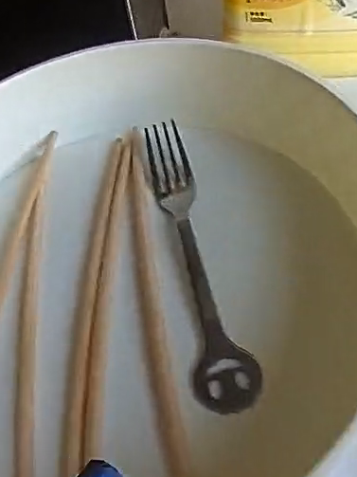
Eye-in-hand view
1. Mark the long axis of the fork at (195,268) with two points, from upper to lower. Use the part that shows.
(159,122) and (237,413)
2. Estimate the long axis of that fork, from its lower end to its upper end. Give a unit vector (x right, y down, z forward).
x=-0.19, y=-0.74, z=0.65
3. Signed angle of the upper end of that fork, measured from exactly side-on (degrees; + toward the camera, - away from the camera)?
-40
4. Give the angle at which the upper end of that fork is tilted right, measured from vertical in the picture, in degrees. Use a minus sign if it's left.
-15
